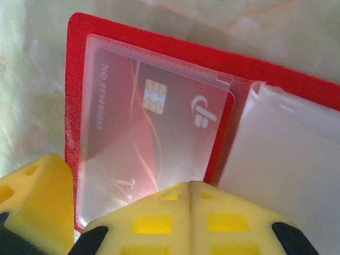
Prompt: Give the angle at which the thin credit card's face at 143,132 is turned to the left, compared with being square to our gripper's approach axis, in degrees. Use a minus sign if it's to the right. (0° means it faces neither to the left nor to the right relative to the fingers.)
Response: 27

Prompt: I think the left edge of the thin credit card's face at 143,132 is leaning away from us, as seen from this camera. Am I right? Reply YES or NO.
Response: YES

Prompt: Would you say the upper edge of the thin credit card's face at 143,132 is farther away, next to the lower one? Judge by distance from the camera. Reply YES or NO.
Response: NO

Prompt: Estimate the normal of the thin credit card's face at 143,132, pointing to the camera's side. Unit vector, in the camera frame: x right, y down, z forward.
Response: x=-0.50, y=0.33, z=-0.80

